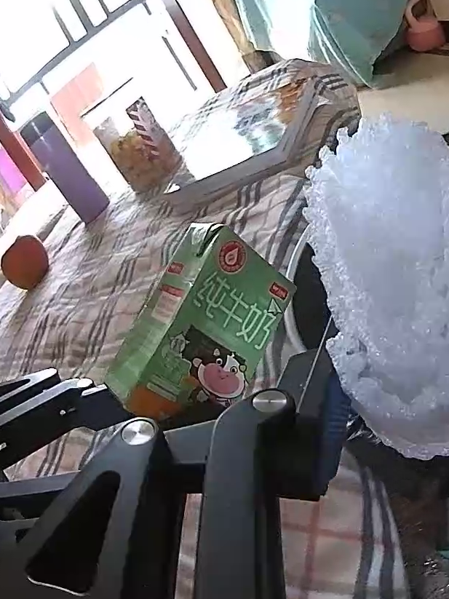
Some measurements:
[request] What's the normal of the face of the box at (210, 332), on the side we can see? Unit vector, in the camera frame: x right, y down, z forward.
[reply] [0.47, 0.08, -0.88]
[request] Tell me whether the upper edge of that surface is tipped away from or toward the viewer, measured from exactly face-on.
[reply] toward
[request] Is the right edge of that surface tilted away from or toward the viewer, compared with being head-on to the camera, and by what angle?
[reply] 27° away
